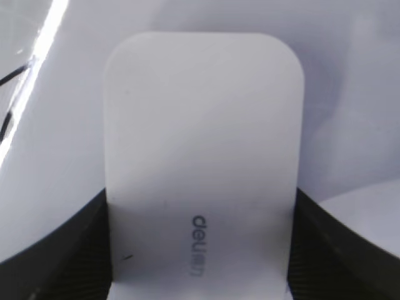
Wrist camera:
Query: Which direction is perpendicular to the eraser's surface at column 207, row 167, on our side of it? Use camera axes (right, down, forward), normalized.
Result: (-0.01, 0.24, -0.97)
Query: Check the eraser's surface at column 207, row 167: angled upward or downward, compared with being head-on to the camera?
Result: down
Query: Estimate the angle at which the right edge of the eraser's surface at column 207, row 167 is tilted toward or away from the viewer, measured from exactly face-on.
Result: 1° away
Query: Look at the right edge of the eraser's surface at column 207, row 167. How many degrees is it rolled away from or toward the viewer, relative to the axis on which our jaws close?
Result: 2° toward
